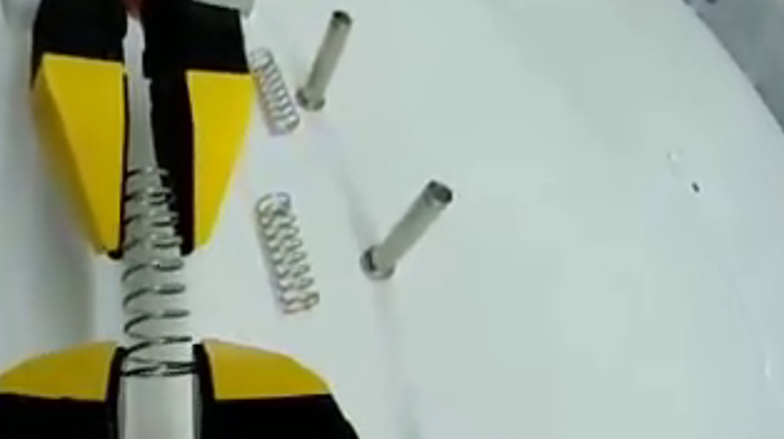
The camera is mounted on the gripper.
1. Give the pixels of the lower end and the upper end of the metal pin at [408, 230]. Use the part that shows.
[369, 274] and [444, 184]
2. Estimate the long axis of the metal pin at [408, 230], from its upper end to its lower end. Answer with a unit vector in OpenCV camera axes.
(-0.43, 0.54, 0.73)
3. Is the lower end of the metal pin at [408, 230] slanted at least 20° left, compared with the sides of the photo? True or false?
True.
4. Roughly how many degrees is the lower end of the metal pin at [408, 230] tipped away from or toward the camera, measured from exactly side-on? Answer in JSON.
{"direction": "away", "degrees": 47}
